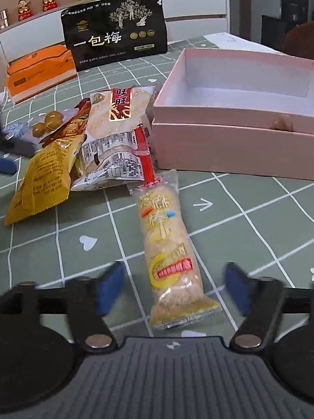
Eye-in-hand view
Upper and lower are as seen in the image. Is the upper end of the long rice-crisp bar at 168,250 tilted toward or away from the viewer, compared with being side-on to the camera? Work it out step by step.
Ends: upper 152,173; lower 184,326
Axis, lower to upper (right, down, forward): (-0.14, -0.76, 0.64)
Result: Away.
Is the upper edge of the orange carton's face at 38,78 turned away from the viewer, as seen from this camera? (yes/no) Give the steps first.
Normal (right, down, forward): (0.50, 0.61, -0.62)
Result: No.
